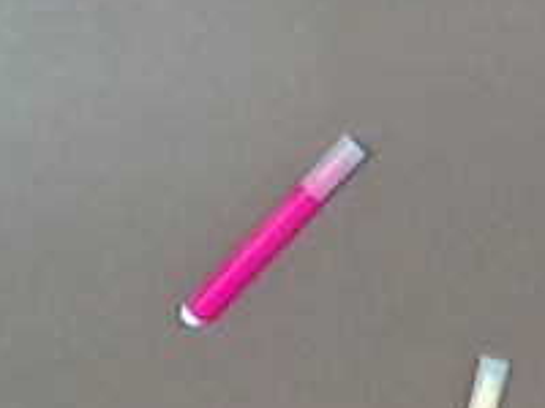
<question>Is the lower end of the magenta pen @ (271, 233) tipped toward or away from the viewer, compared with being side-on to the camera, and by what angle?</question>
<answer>away from the viewer by 7°</answer>
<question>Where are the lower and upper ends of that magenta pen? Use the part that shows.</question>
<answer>(186, 324) and (356, 143)</answer>
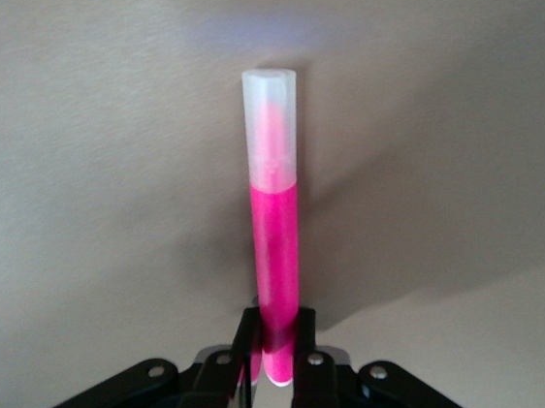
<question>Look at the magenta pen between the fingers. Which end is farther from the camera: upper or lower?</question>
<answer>the lower end</answer>
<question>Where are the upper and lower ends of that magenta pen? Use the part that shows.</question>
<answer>(271, 69) and (279, 386)</answer>
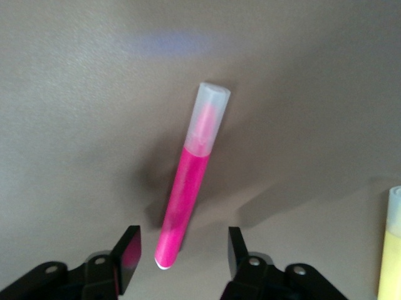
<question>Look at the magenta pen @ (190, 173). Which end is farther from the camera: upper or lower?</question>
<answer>the lower end</answer>
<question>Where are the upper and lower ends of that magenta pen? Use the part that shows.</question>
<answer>(217, 85) and (161, 268)</answer>
